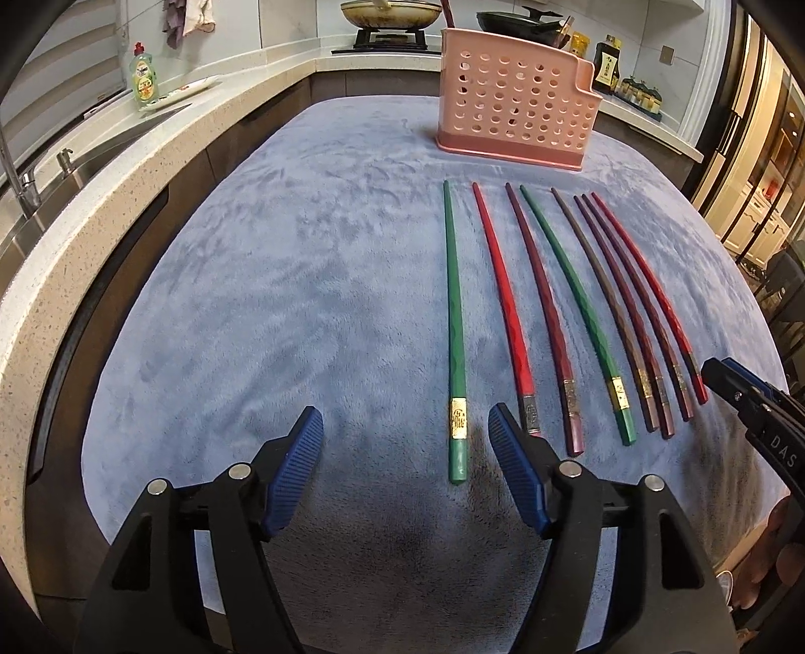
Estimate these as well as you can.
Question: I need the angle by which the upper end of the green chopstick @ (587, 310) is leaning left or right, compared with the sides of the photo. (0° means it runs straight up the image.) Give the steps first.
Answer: Ends: upper (520, 185); lower (631, 444)
Result: Left by 23 degrees.

